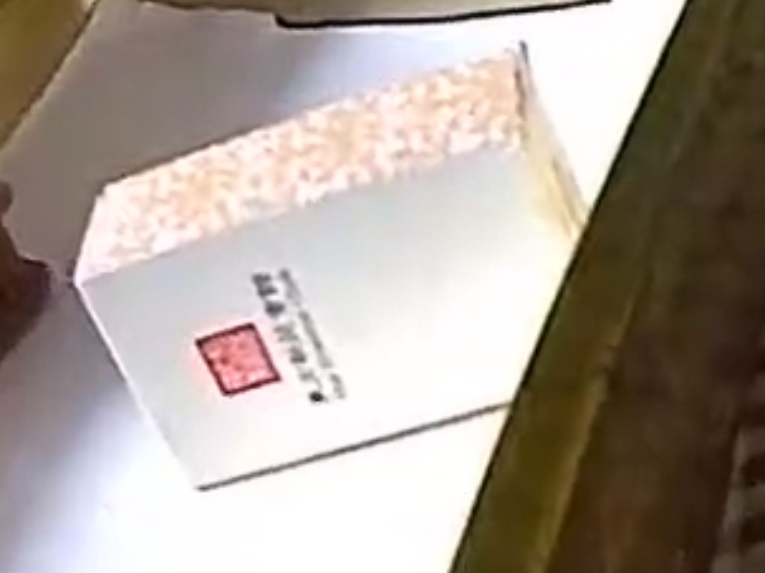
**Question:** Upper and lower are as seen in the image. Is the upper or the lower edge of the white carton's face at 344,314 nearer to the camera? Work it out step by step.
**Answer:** Normal (right, down, forward): [-0.09, 0.51, -0.86]
Result: Upper

